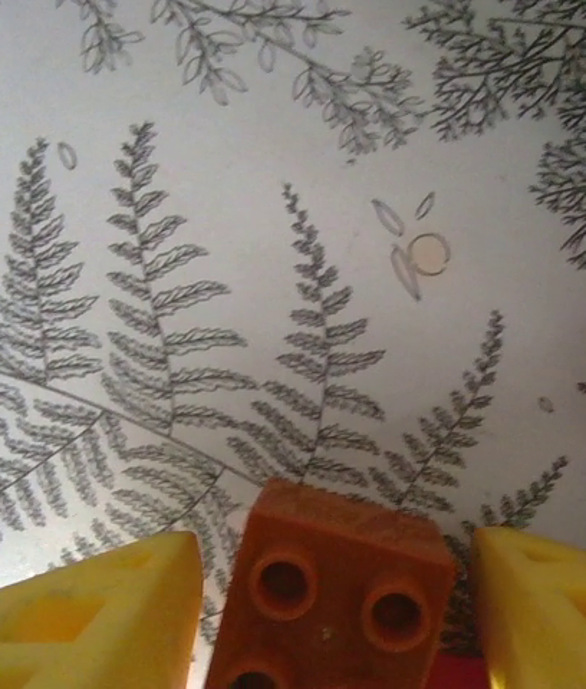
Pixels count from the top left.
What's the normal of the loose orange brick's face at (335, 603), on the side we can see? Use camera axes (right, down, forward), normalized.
[-0.13, 0.03, -0.99]

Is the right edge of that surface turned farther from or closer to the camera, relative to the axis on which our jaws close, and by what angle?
4 deg closer to the camera

